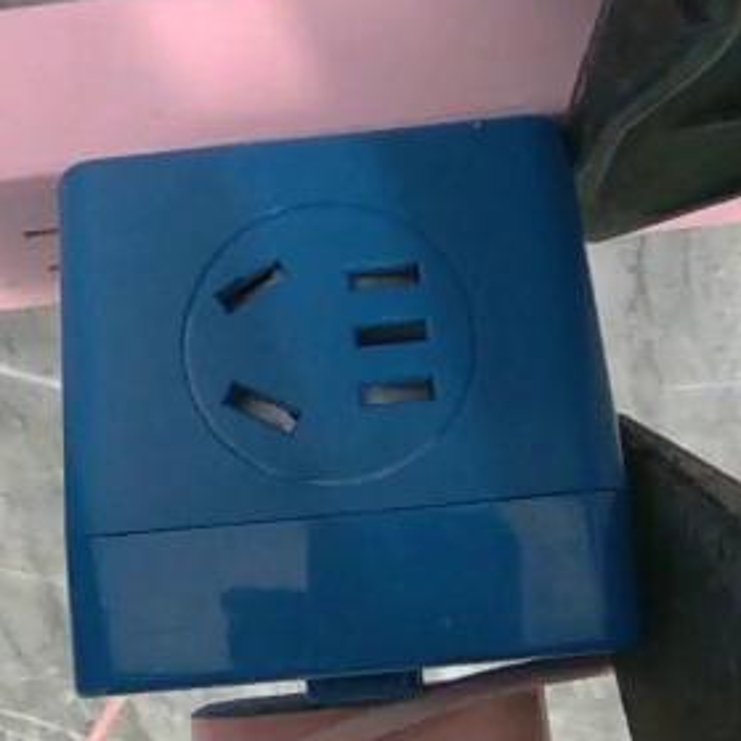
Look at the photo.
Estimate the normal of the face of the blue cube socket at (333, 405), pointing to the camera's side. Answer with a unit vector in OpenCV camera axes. x=0.02, y=-0.24, z=-0.97
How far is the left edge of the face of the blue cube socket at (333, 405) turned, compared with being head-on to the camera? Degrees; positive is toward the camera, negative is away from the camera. 0
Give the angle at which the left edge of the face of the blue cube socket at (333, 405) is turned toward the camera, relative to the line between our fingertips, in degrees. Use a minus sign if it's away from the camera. -2
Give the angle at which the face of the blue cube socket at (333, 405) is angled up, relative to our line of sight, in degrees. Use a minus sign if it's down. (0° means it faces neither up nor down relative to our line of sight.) 12
